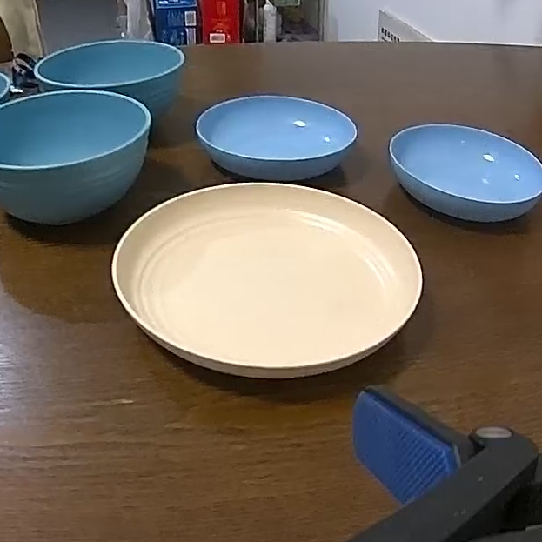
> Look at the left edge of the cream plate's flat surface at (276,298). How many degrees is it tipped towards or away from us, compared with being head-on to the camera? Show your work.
Normal (right, down, forward): x=0.04, y=-0.80, z=-0.60
Result: Towards us by 4°.
